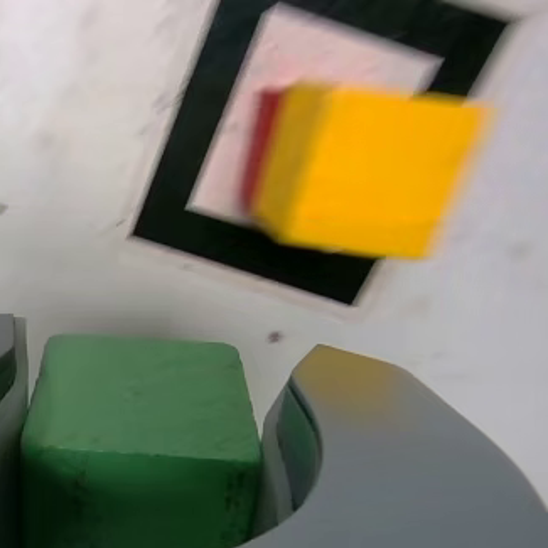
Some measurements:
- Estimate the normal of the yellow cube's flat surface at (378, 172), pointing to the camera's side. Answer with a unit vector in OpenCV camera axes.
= [0.21, 0.28, -0.93]
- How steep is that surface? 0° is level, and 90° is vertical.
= 3°.
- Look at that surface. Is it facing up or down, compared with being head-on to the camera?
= Down.
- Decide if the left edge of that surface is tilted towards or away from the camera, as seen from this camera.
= Towards.
